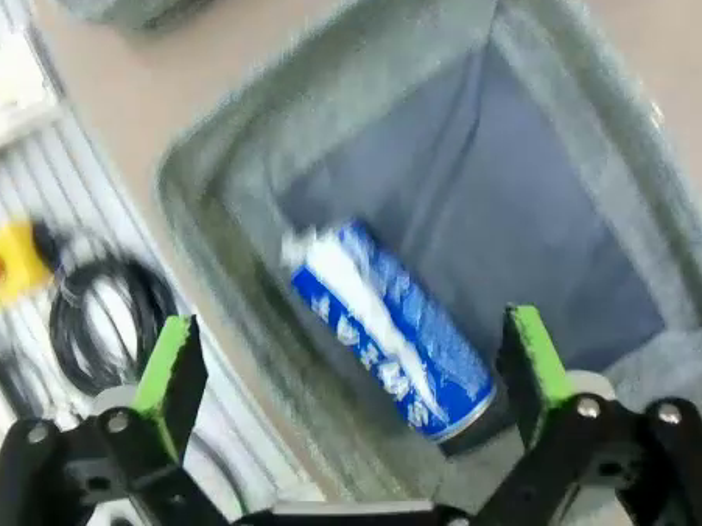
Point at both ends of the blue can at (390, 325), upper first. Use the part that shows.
(308, 227) and (473, 421)
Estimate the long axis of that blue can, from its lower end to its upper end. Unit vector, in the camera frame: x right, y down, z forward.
(-0.64, -0.77, -0.06)
